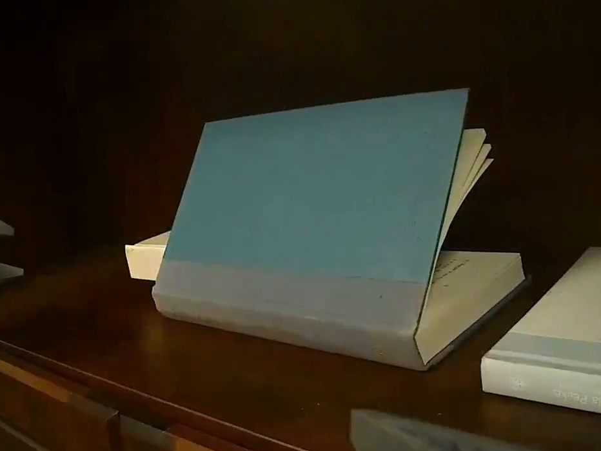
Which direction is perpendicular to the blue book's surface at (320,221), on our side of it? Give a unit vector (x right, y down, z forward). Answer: x=-0.57, y=-0.39, z=-0.72
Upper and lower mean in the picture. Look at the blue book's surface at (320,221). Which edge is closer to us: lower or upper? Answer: lower
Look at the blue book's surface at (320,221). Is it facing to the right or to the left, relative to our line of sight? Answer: left
